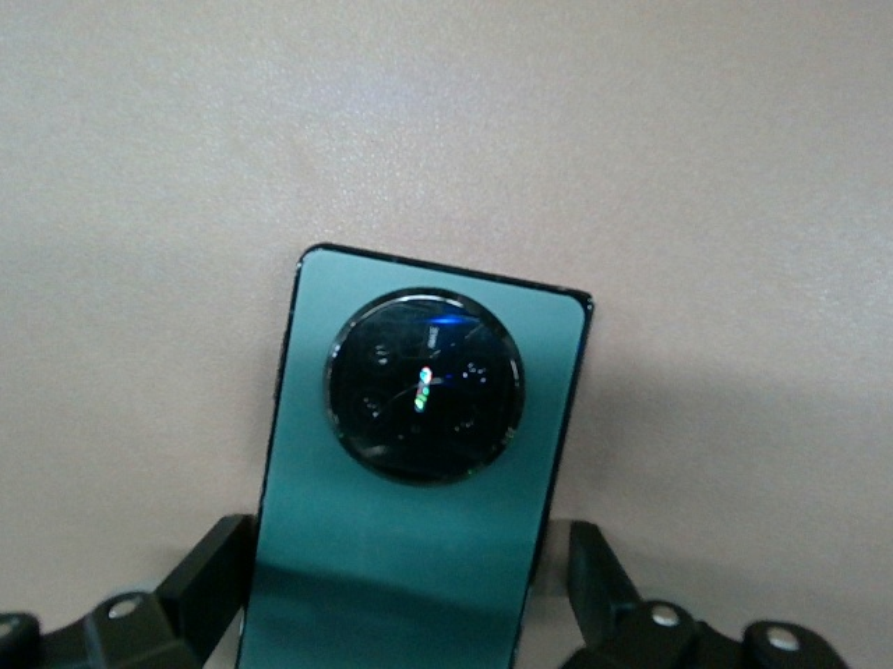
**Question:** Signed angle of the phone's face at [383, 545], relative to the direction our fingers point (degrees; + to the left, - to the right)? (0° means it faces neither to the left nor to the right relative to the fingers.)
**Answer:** 1

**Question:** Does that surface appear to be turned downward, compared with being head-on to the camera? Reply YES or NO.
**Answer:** YES

